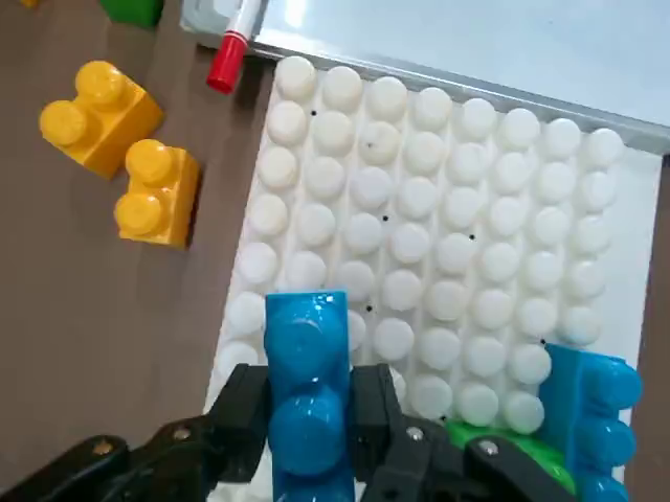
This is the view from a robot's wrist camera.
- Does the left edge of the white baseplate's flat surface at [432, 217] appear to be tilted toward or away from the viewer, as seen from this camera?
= toward
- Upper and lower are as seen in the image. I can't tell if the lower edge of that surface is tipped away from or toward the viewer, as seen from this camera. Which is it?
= toward
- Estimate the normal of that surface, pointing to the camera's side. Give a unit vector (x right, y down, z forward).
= [0.08, -0.09, -0.99]
